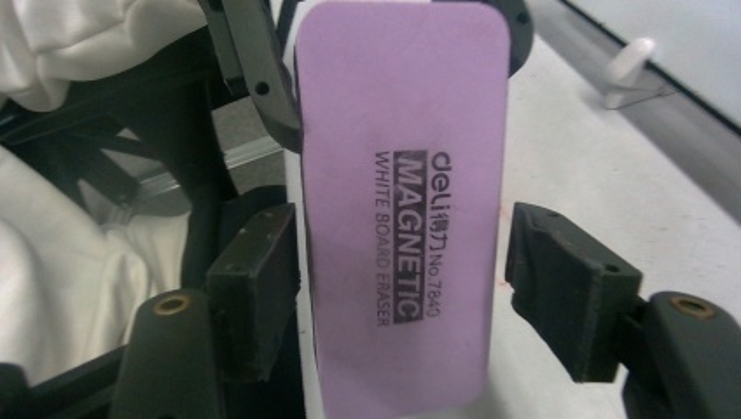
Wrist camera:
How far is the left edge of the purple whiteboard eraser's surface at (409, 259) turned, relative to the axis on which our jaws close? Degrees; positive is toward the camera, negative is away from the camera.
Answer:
5
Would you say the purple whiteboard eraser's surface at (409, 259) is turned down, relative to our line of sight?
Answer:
yes
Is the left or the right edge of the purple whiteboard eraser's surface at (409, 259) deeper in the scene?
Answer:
right
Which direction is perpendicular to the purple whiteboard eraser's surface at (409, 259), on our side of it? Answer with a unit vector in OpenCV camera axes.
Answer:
x=0.09, y=0.18, z=-0.98
